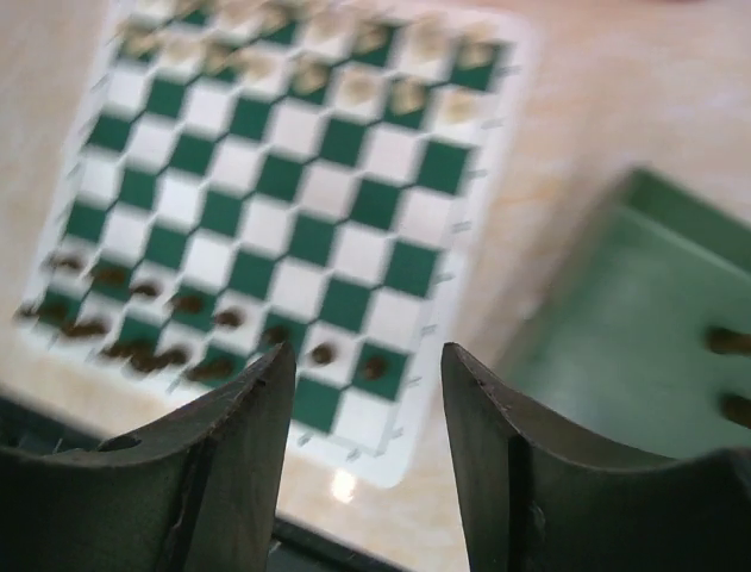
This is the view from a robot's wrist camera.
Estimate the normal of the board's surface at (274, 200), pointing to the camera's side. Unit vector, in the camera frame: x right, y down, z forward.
[-0.18, -0.04, -0.98]
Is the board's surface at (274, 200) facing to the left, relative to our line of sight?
Yes.
